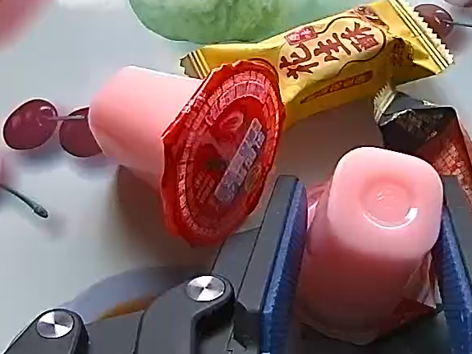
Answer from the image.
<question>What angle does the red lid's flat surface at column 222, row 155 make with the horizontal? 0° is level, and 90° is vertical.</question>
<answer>71 deg.</answer>
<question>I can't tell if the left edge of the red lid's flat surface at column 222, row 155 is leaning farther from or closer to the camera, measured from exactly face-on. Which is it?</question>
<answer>Closer to the camera.</answer>
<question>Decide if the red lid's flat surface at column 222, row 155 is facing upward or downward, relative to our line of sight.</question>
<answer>Downward.</answer>
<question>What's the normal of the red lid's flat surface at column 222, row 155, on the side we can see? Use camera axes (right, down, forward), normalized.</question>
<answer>(0.81, 0.32, -0.49)</answer>
